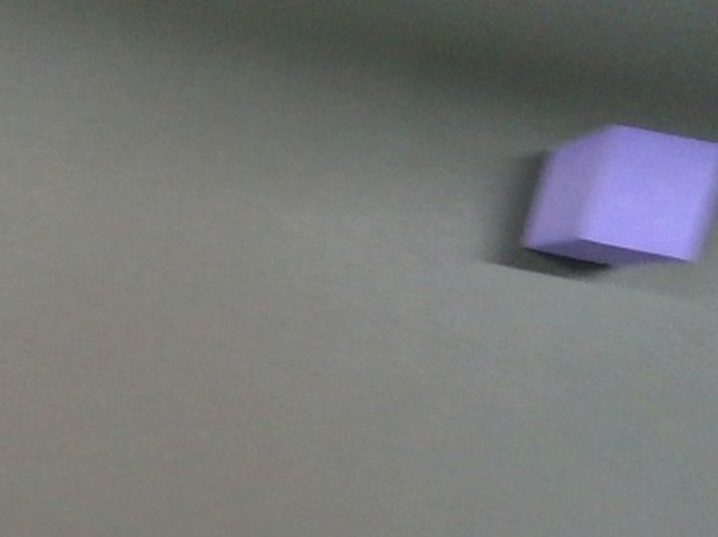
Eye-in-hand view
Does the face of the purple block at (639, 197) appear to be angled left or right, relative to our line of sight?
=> Right.
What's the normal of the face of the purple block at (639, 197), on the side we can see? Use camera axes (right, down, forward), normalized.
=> (0.29, -0.04, -0.96)
